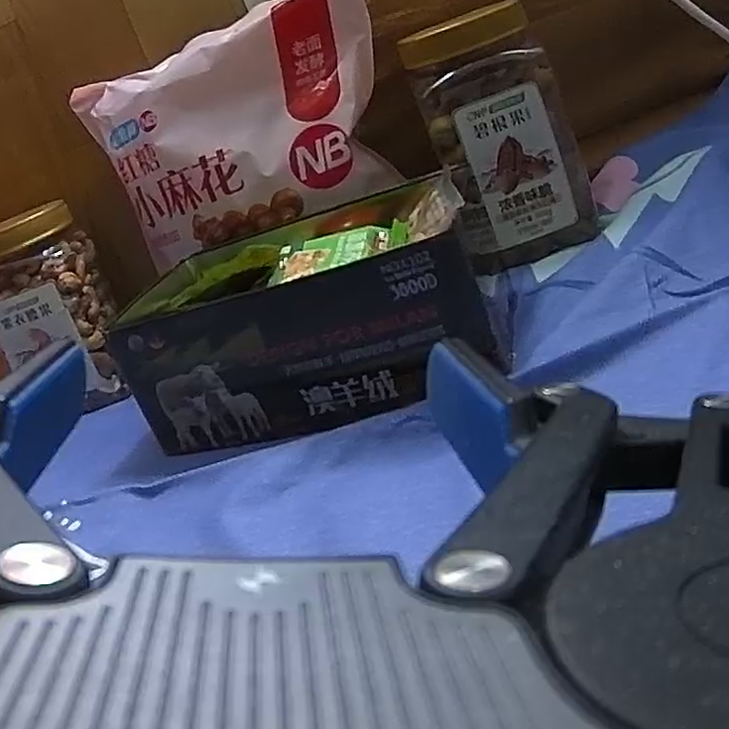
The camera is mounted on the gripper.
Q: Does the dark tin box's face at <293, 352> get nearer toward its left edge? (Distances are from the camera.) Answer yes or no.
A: no
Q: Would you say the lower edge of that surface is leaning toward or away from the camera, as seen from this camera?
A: away
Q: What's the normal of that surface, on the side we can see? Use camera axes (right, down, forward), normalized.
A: [-0.20, 0.48, -0.86]
